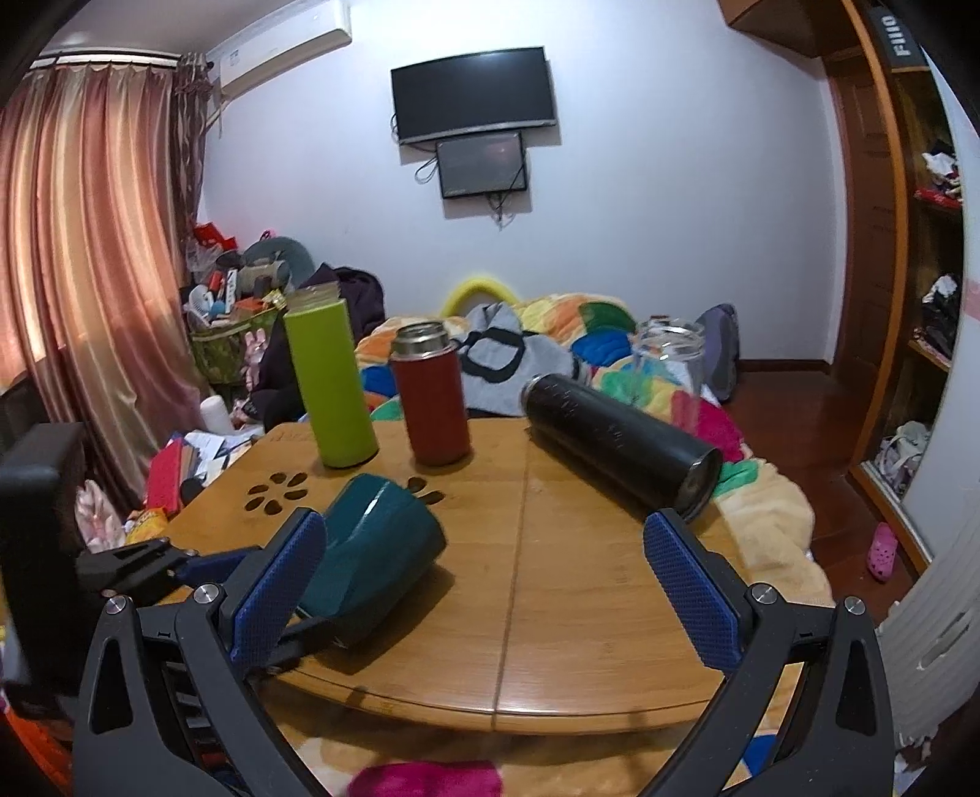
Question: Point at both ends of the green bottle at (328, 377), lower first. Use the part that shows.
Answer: (350, 466) and (311, 286)

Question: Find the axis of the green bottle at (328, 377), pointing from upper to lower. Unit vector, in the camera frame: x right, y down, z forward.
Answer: [0.08, 0.92, 0.37]

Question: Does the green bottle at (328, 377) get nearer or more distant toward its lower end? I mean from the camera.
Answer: More distant.

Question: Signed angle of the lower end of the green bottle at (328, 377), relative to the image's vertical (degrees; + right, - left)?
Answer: 12

